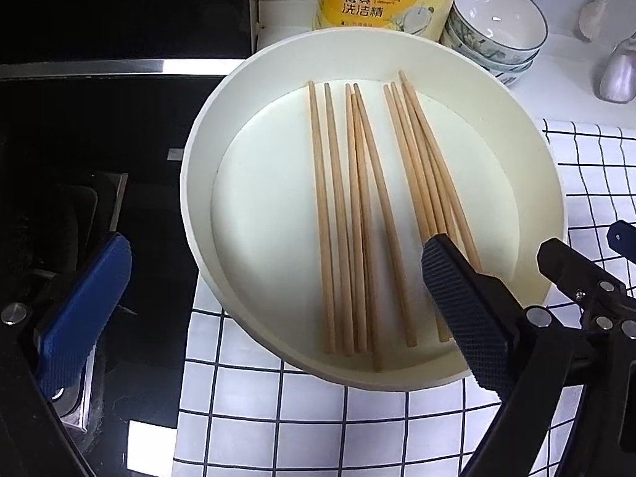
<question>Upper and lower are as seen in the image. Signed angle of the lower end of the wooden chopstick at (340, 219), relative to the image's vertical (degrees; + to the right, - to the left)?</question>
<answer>5</answer>
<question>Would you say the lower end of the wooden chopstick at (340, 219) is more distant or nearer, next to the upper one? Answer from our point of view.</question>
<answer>nearer</answer>
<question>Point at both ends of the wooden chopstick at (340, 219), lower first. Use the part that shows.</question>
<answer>(349, 355) and (326, 82)</answer>
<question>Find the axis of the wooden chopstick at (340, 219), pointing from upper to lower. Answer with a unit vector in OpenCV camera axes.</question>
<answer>x=0.05, y=0.95, z=-0.32</answer>
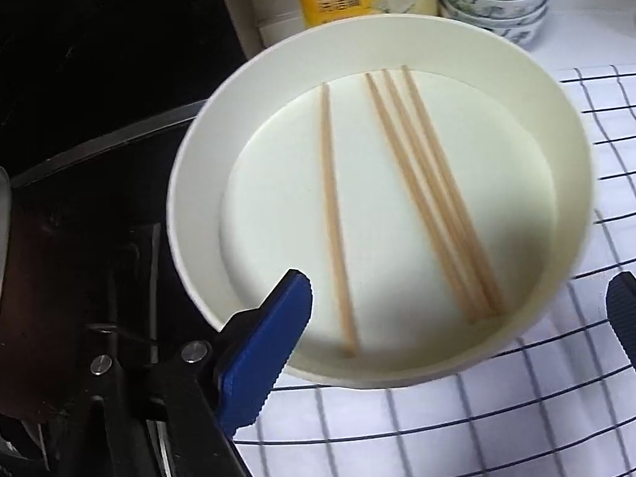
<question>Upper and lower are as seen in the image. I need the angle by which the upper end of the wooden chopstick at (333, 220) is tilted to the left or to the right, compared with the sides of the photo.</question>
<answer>6 degrees left</answer>
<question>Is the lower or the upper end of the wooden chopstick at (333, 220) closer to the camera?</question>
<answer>lower</answer>
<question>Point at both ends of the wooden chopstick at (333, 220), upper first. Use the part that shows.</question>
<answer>(324, 82) and (353, 355)</answer>
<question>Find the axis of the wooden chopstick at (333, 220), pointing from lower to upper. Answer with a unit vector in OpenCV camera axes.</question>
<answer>x=-0.07, y=-0.90, z=0.42</answer>
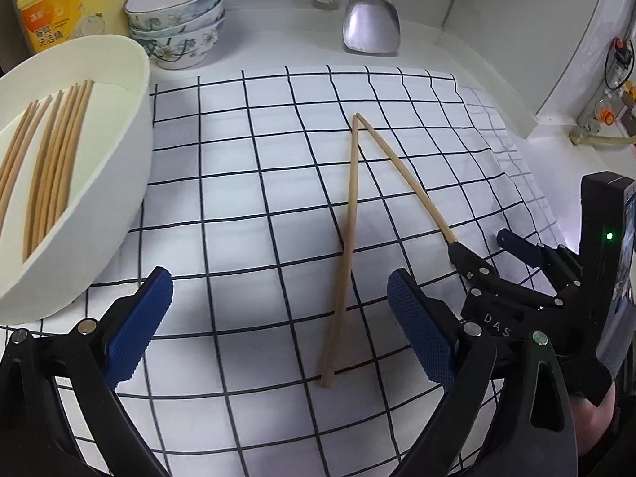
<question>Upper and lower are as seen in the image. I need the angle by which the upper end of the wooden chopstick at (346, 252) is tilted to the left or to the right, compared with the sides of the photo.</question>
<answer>7 degrees right</answer>
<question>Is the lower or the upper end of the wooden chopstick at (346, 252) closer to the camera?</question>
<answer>lower</answer>
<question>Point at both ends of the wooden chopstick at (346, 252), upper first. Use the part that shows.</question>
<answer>(356, 114) and (324, 387)</answer>
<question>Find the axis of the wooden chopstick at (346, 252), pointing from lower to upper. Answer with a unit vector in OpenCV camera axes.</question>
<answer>x=0.15, y=-0.89, z=0.43</answer>
